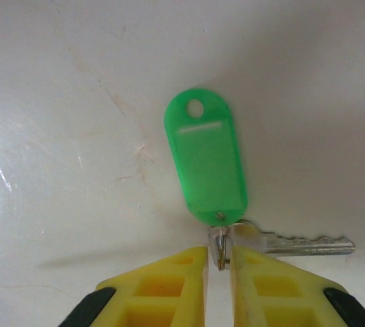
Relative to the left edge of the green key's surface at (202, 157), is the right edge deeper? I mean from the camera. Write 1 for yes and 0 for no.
0
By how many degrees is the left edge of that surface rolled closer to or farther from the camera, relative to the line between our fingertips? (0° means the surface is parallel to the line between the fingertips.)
Farther by 8°.
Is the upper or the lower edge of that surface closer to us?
Upper.
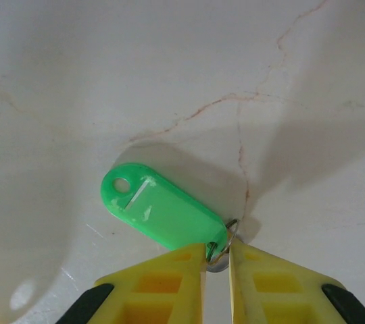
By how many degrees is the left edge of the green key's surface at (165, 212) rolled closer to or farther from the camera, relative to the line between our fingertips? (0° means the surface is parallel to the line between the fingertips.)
Closer by 3°.
